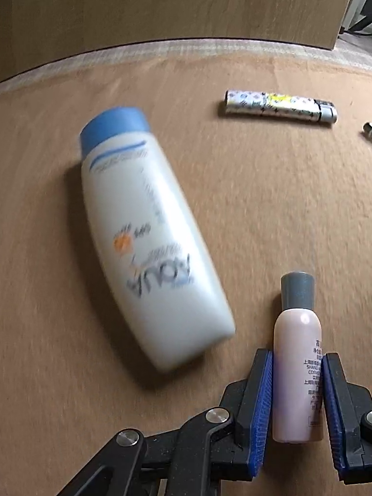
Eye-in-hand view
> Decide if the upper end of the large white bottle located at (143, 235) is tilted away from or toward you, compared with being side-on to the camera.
Away from me
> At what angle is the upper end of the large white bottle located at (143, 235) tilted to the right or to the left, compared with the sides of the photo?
To the left by 20°
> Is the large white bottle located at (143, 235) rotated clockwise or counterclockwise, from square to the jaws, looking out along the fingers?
Counterclockwise
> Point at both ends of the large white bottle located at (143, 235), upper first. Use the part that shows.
(108, 110) and (195, 357)
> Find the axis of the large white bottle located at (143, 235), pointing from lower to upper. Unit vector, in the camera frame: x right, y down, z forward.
[-0.38, -0.84, 0.39]
